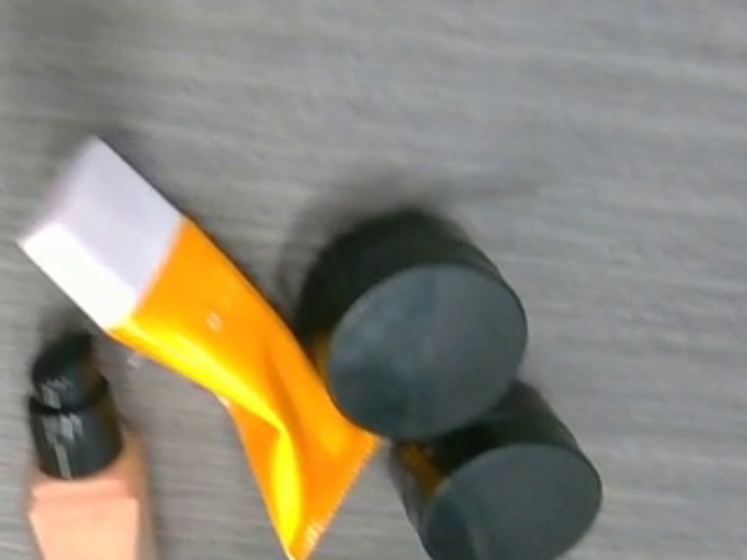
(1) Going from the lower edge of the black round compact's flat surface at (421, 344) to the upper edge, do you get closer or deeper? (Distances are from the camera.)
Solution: Closer
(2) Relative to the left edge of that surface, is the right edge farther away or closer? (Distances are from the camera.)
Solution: Farther away
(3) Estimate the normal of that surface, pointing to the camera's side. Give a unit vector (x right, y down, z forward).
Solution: [0.25, 0.37, -0.90]
